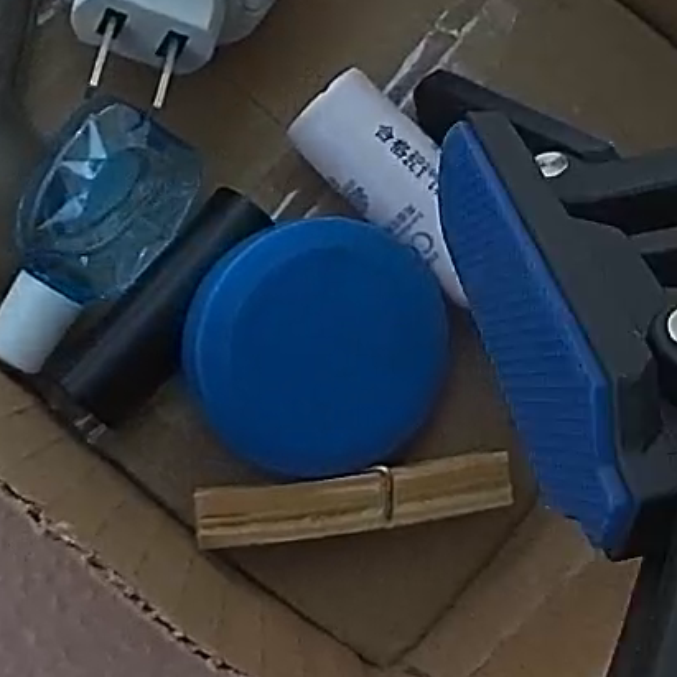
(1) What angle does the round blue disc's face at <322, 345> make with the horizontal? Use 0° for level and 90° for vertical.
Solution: 16 degrees
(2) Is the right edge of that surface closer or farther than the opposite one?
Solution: Farther
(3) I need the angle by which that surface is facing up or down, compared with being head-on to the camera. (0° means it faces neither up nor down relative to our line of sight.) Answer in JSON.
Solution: {"direction": "down", "degrees": 5}
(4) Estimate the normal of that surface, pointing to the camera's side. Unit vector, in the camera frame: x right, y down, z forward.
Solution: x=0.38, y=0.07, z=-0.92
